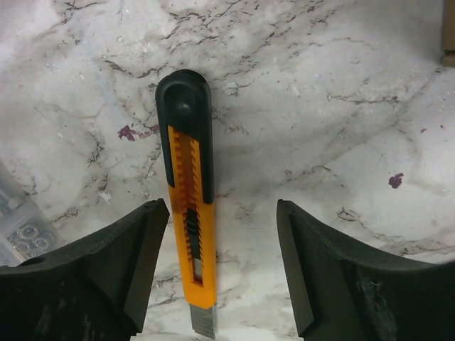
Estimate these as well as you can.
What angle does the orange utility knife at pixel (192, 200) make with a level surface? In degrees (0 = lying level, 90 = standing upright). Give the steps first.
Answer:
Ends: upper (181, 69); lower (204, 339)
Axis, lower to upper (right, down, forward): (0.00, -0.86, -0.51)
Up: (-0.06, 0.43, -0.90)
Result: 5 deg
